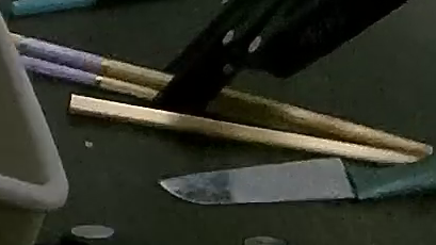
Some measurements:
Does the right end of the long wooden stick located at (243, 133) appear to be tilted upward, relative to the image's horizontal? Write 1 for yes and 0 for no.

0

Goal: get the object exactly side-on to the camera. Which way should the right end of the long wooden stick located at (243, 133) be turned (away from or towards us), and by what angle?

Turn it 21 degrees towards us

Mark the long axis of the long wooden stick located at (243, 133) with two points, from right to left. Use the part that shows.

(415, 161) and (68, 103)

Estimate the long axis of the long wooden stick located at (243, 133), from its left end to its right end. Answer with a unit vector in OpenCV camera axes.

x=0.94, y=0.17, z=0.31

